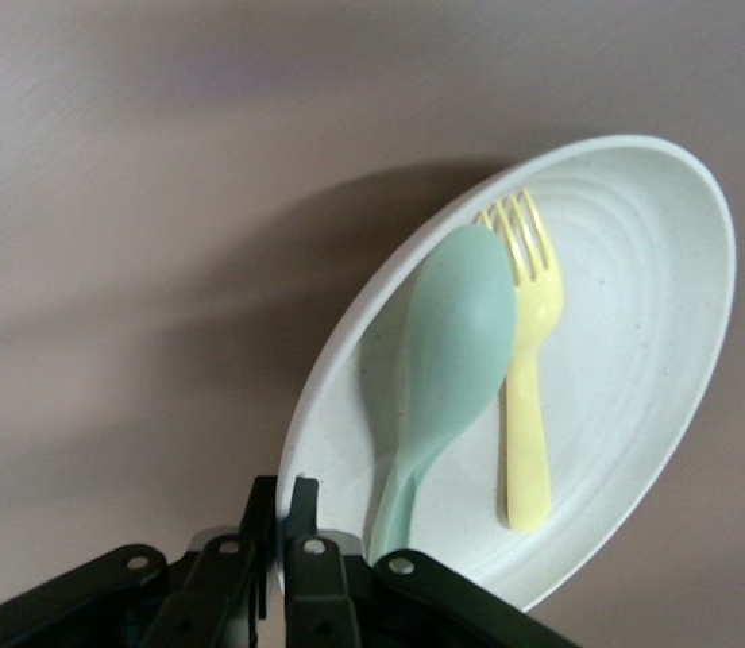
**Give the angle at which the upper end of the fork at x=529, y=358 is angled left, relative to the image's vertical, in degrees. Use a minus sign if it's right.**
-1

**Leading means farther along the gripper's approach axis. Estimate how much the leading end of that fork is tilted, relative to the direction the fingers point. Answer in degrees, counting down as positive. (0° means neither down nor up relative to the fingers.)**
65

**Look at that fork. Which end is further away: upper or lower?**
lower

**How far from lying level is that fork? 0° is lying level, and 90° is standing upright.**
3°

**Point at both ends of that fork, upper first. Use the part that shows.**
x=532, y=188 and x=524, y=532

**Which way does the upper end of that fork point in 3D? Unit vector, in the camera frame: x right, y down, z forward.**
[-0.13, -0.85, -0.51]

